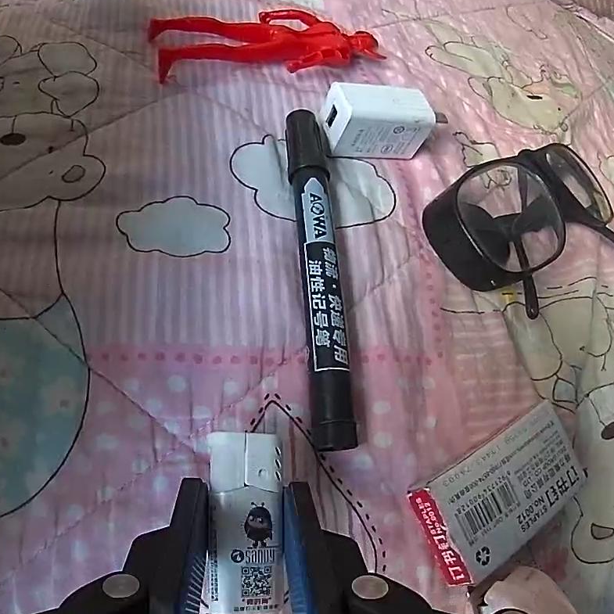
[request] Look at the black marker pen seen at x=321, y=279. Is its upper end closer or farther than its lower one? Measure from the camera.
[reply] farther
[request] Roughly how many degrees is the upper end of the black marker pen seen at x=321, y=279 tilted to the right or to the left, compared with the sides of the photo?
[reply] left by 6°
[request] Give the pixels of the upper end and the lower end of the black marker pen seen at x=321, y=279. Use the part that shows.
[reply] x=301, y=109 and x=334, y=451
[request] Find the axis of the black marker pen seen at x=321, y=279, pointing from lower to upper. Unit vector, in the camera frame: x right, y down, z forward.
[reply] (-0.07, -0.92, 0.39)
